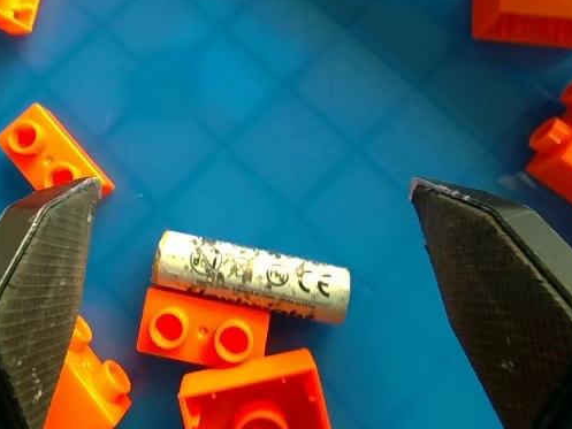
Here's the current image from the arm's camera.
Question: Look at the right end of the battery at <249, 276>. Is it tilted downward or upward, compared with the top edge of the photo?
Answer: downward

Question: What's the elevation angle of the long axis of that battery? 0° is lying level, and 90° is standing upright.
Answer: 1°

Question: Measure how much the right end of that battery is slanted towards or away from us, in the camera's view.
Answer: away from us by 1°

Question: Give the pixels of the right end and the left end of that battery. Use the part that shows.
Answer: <348, 300> and <156, 253>

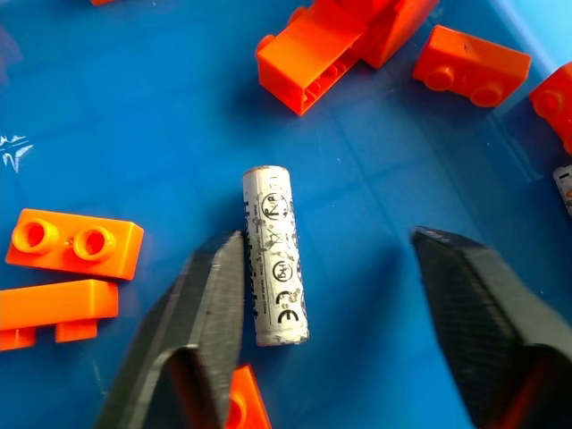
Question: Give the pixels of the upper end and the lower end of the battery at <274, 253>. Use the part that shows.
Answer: <265, 166> and <284, 345>

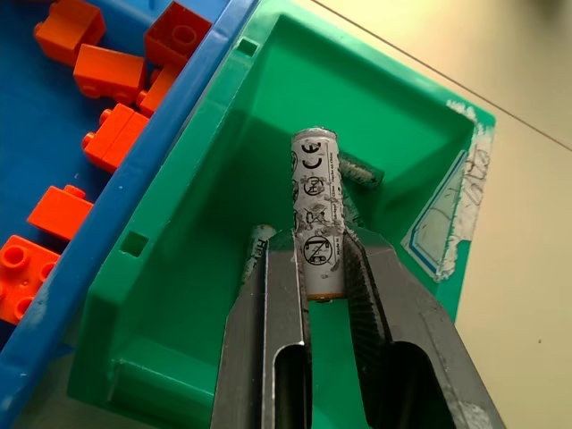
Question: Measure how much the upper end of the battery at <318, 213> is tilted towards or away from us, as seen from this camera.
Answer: away from us by 33°

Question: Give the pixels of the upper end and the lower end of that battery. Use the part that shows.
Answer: <312, 128> and <323, 299>

